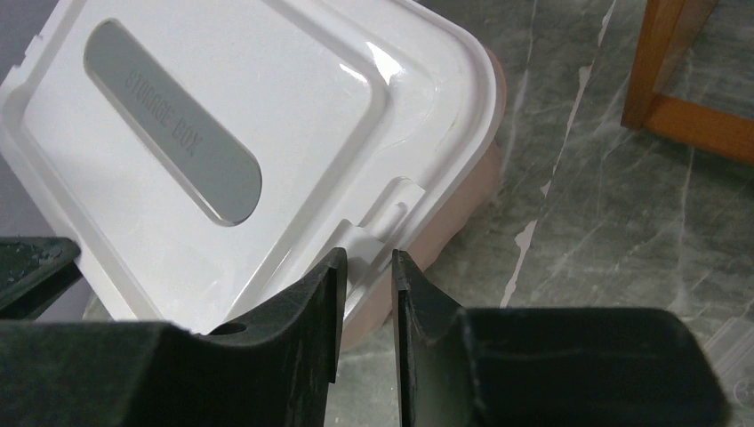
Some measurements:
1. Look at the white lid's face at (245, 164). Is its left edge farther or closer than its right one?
Farther
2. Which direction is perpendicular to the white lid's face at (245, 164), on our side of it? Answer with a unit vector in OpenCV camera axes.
(-0.41, -0.07, -0.91)
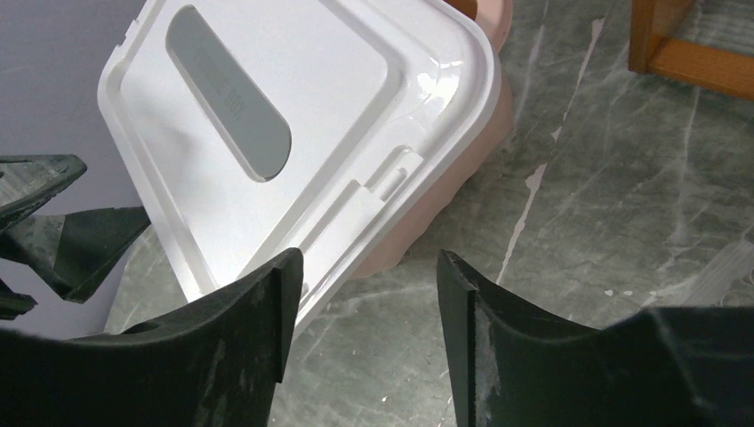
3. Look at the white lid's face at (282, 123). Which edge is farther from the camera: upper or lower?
Upper
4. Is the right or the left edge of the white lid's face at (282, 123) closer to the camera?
Right
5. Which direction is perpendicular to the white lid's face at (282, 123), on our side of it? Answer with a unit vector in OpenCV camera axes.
(-0.51, -0.13, -0.85)
